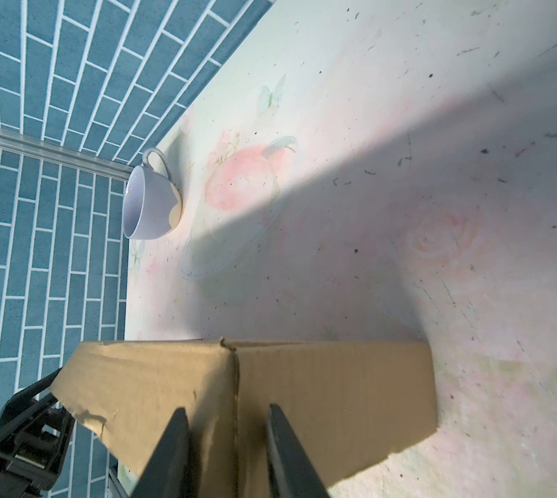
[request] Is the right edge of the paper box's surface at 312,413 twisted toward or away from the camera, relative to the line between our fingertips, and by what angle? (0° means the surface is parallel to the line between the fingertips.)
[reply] Away from the camera by 38 degrees
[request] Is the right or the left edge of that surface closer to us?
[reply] The left edge
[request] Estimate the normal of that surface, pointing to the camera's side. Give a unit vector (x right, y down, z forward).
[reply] (0.75, -0.13, -0.64)
